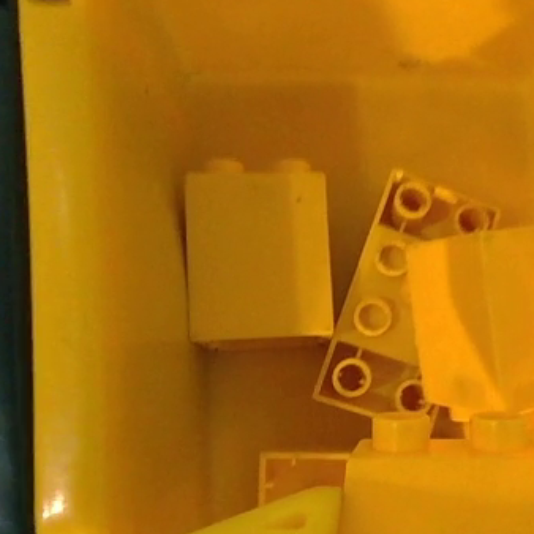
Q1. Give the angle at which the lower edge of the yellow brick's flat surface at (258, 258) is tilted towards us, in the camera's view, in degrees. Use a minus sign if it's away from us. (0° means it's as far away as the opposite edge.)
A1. 13

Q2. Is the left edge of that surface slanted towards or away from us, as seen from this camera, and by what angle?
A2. 4° away

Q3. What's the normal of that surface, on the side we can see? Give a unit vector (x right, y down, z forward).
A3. [-0.06, -0.22, -0.97]

